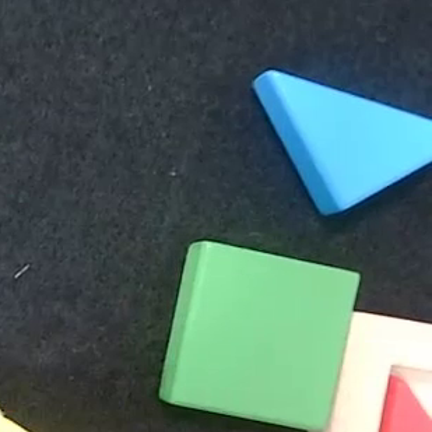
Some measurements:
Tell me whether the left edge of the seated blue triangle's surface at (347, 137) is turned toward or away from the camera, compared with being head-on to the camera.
toward
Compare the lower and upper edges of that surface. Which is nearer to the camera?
lower
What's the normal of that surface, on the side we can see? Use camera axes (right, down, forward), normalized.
[0.37, -0.15, -0.92]
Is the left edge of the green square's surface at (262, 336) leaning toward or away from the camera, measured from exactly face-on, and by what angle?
25 degrees toward
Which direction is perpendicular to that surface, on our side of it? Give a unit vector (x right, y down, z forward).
[0.37, -0.13, -0.92]
